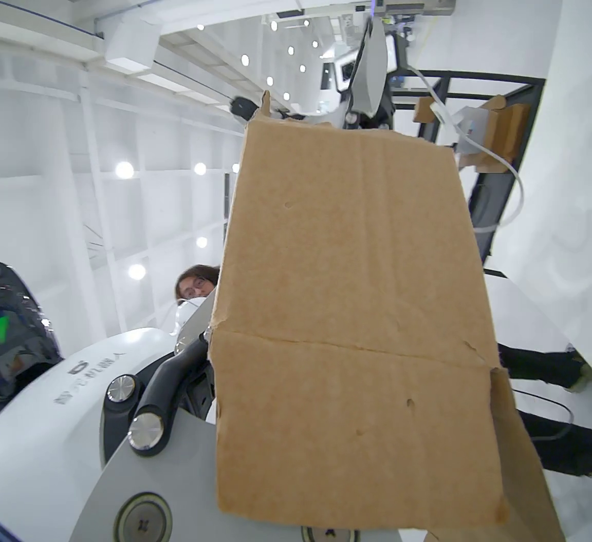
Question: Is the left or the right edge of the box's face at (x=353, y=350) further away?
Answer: right

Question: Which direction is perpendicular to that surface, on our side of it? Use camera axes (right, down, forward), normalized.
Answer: (0.13, -0.30, -0.95)

